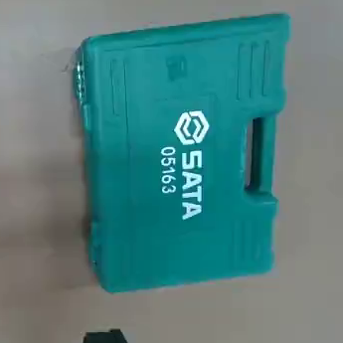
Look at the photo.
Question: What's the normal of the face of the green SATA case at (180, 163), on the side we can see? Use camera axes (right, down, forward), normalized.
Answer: (0.38, 0.19, -0.91)

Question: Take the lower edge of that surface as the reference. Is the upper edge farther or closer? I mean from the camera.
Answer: Closer

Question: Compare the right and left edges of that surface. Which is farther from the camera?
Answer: The right edge

